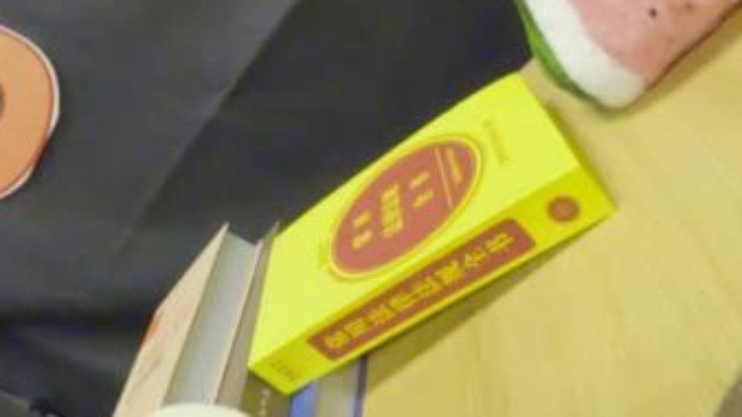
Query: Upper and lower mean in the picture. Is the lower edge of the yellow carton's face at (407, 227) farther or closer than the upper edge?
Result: Closer
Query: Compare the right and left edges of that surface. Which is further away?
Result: Left
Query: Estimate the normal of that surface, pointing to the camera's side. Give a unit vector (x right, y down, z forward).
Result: (-0.65, -0.63, -0.42)
